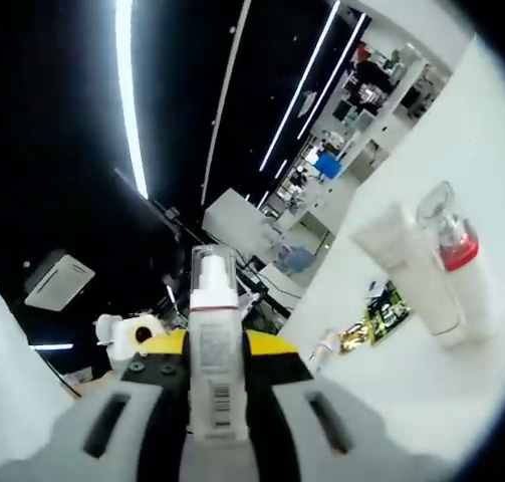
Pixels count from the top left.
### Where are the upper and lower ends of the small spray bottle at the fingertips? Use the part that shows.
x=212, y=245 and x=217, y=442

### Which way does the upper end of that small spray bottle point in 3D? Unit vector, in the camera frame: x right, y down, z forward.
(-0.11, -0.86, 0.49)

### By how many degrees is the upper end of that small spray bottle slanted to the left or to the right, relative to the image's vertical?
2° left.

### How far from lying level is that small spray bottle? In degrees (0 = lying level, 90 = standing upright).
41°.

